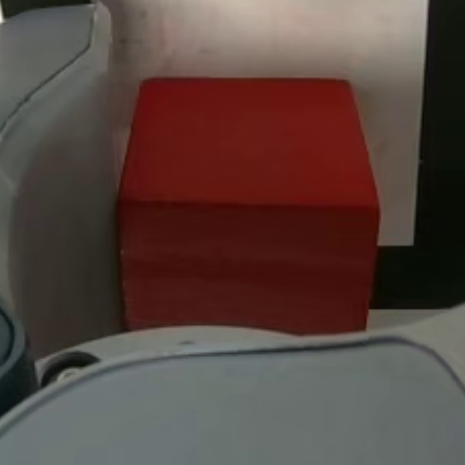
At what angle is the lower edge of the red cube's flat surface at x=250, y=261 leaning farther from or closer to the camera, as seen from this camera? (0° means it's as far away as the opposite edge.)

farther by 38°

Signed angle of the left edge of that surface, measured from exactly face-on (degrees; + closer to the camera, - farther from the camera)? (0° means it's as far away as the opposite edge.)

-1

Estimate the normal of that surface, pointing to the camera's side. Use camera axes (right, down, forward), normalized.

[-0.03, 0.59, -0.81]

